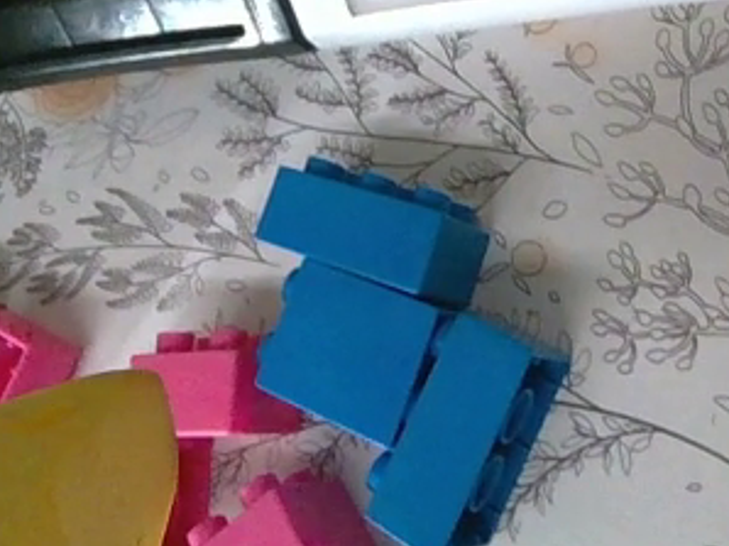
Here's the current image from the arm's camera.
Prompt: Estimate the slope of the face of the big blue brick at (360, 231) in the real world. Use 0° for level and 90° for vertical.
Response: 1°

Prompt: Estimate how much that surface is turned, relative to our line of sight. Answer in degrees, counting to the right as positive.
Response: -29

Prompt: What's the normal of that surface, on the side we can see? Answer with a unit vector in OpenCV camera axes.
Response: x=-0.47, y=-0.13, z=-0.87

